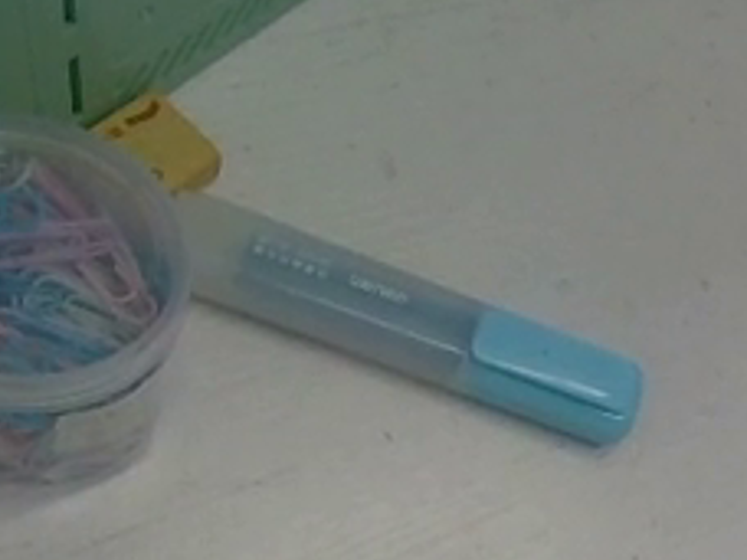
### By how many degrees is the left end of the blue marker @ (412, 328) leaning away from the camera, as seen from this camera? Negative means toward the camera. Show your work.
Ends: left (166, 232); right (636, 415)
Axis, right to left (right, down, forward): (-0.93, -0.36, 0.07)
Result: 2

